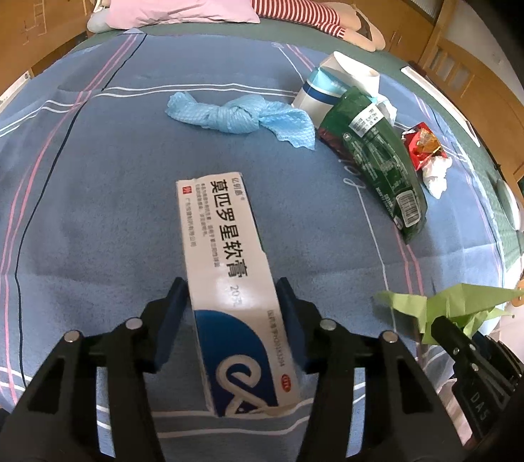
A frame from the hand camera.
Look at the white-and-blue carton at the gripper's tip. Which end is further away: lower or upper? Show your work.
Ends: upper x=210, y=174; lower x=259, y=421
Axis, lower to upper (right, down, forward): [-0.25, -0.87, 0.44]
Result: The upper end.
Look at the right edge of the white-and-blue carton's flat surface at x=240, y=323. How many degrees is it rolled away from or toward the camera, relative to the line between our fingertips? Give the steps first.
Normal (right, down, forward): [0.13, -0.47, -0.87]
Line between the fingertips: [0.99, 0.01, 0.16]
Result: Toward the camera by 1 degree.
